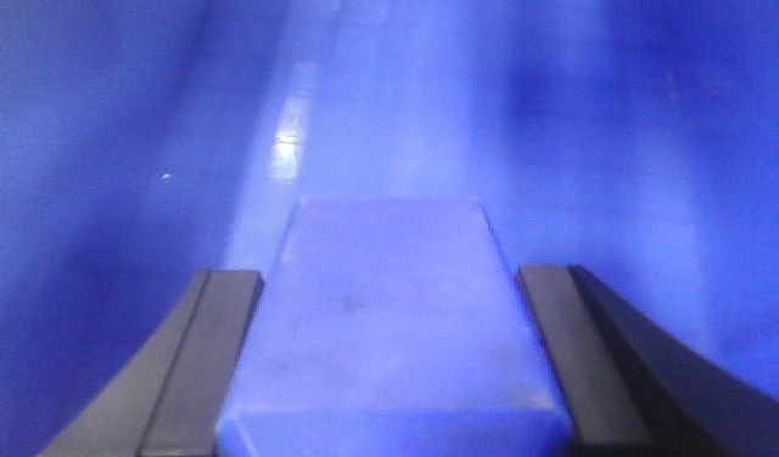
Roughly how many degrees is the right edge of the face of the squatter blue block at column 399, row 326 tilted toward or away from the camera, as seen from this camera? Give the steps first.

Normal (right, down, forward): x=-0.01, y=-0.83, z=-0.56
Result: 0°

